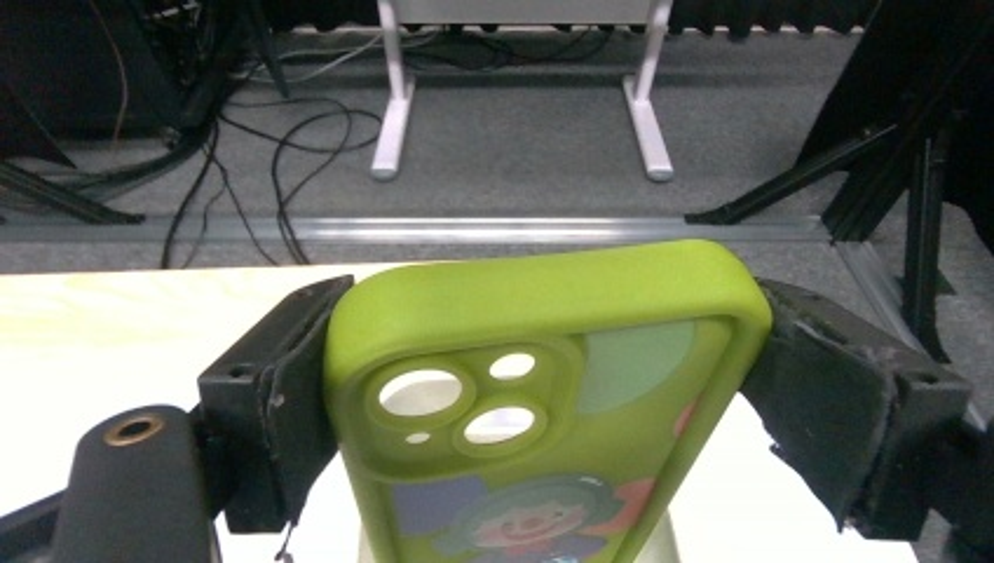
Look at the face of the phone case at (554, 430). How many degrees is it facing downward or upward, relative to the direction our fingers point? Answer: down by 22 deg
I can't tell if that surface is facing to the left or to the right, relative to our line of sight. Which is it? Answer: right
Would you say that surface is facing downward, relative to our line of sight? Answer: yes
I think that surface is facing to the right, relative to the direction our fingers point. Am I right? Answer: yes
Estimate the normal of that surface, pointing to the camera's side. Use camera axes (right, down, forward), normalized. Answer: (0.18, 0.62, -0.76)
